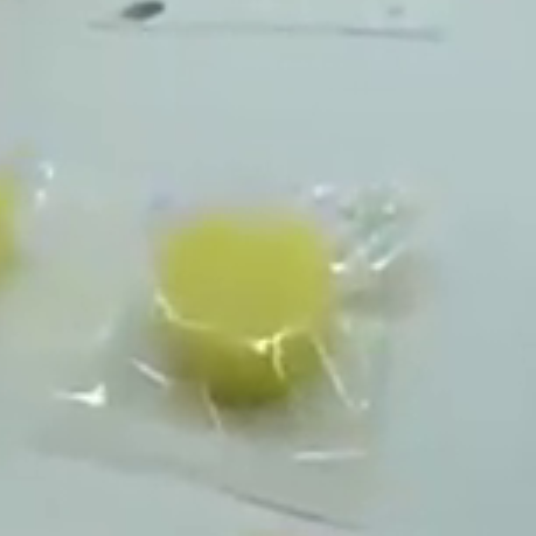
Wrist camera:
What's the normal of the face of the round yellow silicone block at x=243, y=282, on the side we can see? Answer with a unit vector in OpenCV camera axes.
x=-0.06, y=-0.68, z=-0.73

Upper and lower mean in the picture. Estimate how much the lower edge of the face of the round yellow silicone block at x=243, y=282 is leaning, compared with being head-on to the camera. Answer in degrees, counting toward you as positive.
42

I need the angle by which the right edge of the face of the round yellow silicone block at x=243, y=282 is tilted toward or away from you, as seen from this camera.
6 deg toward

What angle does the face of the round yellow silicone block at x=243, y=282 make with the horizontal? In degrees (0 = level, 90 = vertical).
5 deg

